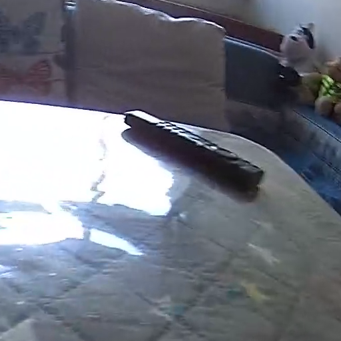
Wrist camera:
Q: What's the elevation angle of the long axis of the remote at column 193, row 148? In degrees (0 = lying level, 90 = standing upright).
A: 0 degrees
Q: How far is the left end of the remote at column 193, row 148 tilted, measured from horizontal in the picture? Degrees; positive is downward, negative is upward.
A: -27
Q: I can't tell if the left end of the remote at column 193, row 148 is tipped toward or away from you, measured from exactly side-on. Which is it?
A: Away
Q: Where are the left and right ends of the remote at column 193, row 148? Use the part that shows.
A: column 124, row 116 and column 259, row 184
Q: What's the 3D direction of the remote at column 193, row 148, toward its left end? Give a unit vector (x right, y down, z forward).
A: [-0.79, -0.40, 0.46]
